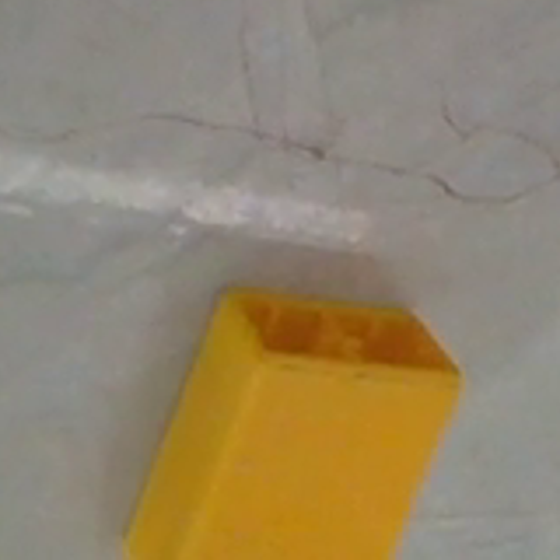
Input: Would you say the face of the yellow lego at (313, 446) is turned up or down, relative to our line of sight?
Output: down
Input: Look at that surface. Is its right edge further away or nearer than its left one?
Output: further away
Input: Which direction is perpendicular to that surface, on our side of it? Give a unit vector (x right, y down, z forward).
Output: x=0.36, y=0.51, z=-0.79
